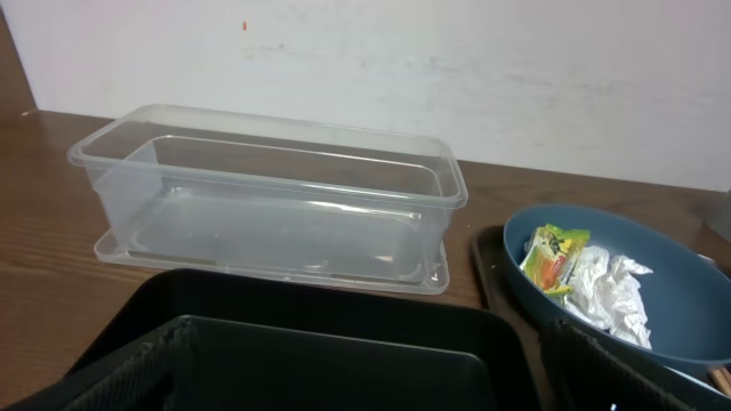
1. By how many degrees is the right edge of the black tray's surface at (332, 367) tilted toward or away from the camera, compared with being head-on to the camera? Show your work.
Normal (right, down, forward): x=0.11, y=-0.84, z=-0.52
Result: Away from the camera by 4 degrees.
